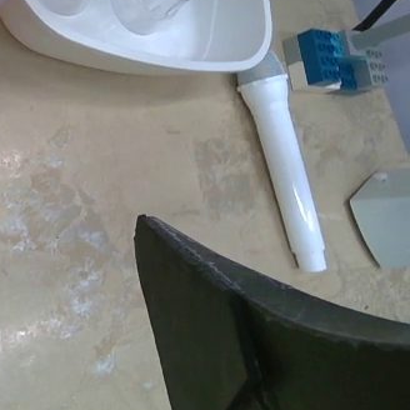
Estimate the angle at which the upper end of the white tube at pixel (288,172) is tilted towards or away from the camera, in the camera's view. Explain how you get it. Ends: upper (263,79); lower (314,271)
Axis, lower to upper (right, down, forward): (-0.22, -0.96, -0.16)
Result: towards the camera by 8 degrees
